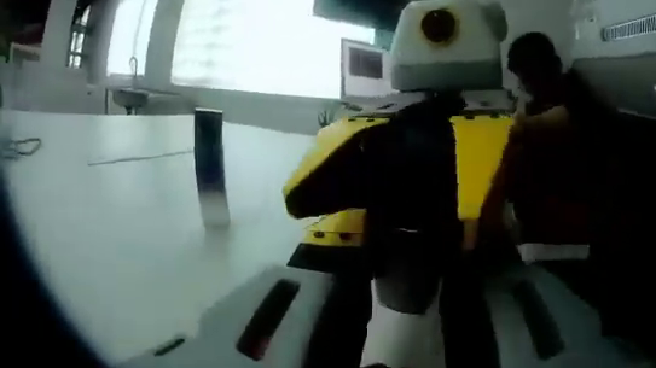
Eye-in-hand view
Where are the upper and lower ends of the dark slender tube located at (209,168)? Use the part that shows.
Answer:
(209,108) and (216,227)
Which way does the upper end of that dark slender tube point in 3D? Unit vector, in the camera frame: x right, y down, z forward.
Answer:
x=0.05, y=-0.95, z=-0.32
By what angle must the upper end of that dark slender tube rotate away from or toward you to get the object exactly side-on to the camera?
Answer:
Turn it away from me by 18 degrees
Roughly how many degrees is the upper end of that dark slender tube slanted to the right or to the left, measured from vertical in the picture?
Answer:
Left by 3 degrees
